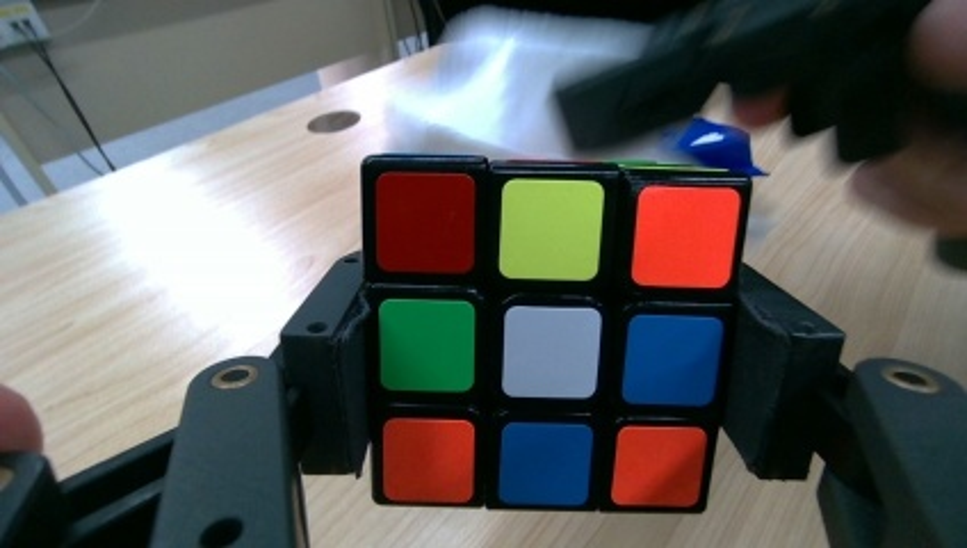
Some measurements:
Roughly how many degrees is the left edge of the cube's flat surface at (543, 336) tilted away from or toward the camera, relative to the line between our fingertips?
away by 2°

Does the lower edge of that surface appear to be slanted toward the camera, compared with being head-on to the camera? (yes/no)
no

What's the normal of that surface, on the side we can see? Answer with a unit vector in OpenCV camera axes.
(-0.04, 0.16, -0.99)

